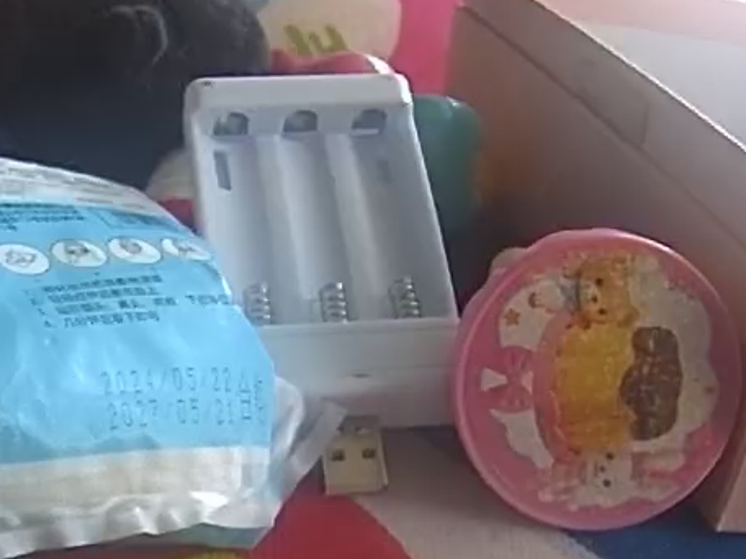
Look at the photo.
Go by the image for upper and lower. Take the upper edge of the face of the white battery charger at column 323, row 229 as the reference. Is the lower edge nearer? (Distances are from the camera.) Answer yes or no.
Yes.
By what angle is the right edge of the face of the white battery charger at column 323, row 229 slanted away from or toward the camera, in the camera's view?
Away by 6 degrees.
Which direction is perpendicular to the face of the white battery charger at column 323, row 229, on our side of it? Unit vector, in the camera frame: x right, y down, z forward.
[0.13, -0.48, -0.87]
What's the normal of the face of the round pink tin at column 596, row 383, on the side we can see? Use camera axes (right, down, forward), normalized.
[0.12, 0.20, -0.97]
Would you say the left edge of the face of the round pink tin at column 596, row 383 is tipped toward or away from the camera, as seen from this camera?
Toward.
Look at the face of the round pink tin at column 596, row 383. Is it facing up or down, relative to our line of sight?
Down.
